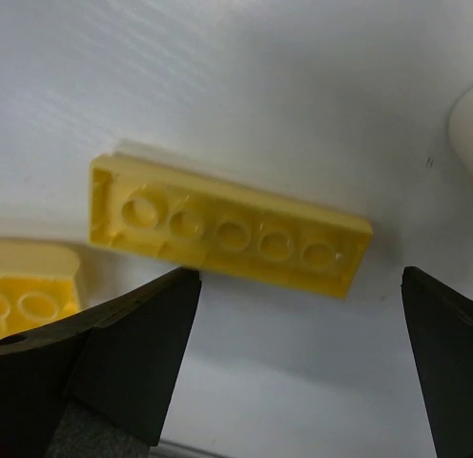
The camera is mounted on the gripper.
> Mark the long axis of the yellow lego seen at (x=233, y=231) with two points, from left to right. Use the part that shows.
(x=83, y=194) and (x=365, y=263)
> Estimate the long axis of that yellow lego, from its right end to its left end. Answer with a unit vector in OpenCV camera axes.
[-0.97, -0.25, 0.01]
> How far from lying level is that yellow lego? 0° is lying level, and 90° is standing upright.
1°
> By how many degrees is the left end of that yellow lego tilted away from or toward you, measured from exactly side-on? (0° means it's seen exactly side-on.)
away by 1°
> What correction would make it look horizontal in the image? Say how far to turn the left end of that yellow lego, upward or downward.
turn it down by 14°
